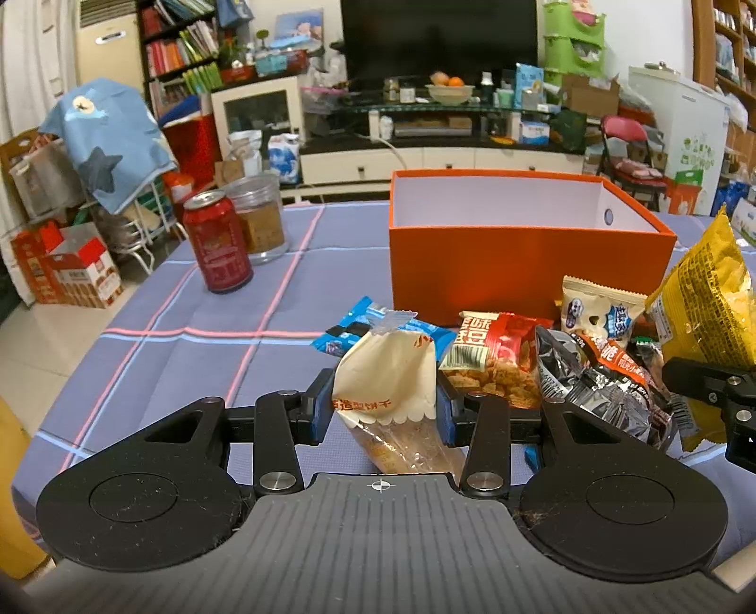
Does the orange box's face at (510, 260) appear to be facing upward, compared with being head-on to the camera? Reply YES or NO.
NO
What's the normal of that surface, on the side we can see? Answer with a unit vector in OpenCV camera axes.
[-0.05, 0.61, -0.79]
